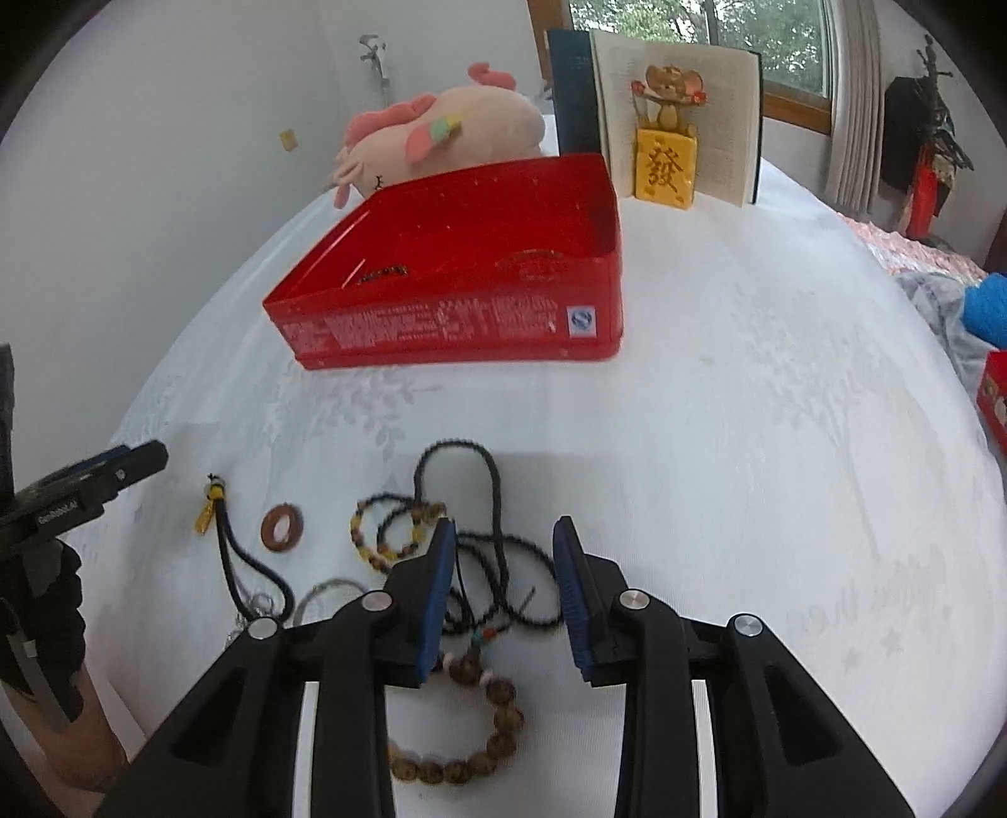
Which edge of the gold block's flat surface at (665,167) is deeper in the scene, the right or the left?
the left edge
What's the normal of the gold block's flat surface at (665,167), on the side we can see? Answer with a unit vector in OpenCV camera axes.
[-0.56, 0.64, -0.54]
